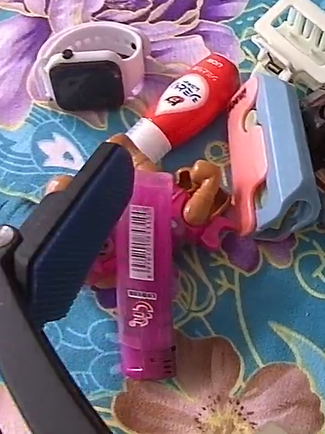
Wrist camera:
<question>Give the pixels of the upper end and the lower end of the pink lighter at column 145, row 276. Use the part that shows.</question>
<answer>column 146, row 170 and column 151, row 380</answer>
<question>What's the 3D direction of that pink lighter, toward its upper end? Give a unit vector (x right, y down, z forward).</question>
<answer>x=0.05, y=-0.99, z=-0.11</answer>
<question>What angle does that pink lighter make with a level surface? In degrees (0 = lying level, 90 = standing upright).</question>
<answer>26°</answer>
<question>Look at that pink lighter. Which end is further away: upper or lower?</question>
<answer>lower</answer>
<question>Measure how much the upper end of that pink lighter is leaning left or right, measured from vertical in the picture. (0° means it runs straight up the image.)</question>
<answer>1° left</answer>
